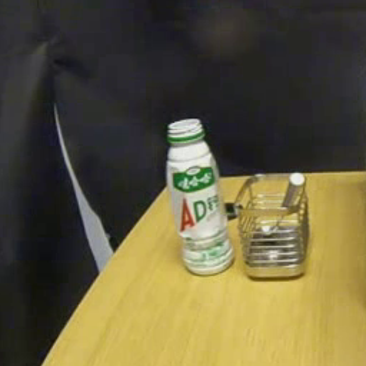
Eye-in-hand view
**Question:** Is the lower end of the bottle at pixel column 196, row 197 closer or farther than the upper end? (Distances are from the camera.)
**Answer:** farther

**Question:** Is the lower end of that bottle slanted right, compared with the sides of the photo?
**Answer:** yes

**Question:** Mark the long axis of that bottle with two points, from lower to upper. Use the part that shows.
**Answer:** column 212, row 274 and column 185, row 119

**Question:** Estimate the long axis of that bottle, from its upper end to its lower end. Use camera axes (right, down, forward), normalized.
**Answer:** (0.16, 0.94, 0.30)

